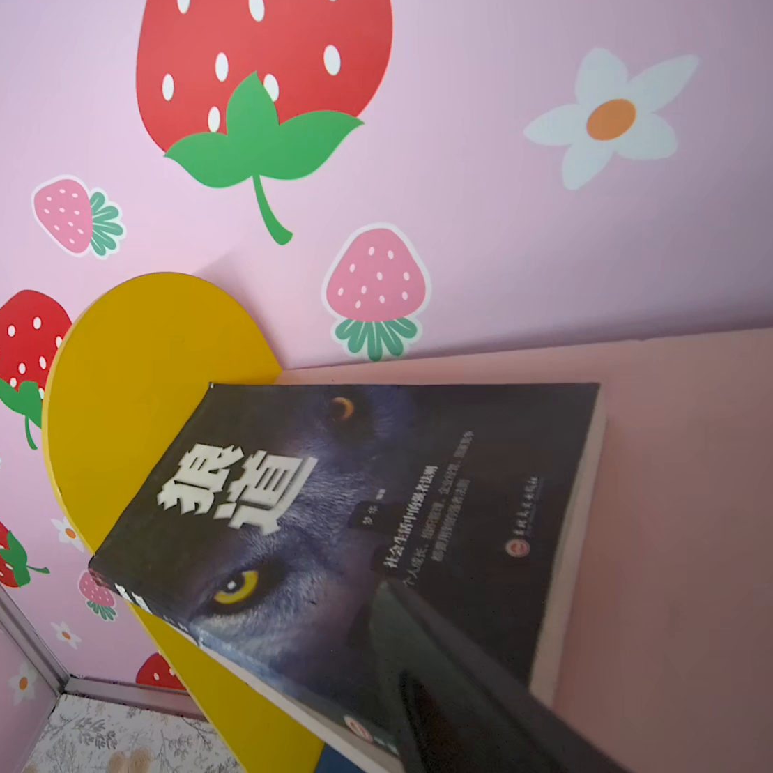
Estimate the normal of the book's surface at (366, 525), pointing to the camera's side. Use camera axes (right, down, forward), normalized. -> [-0.34, -0.76, -0.55]
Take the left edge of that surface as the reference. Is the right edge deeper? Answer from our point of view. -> nope
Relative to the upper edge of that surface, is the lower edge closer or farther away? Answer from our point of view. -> closer
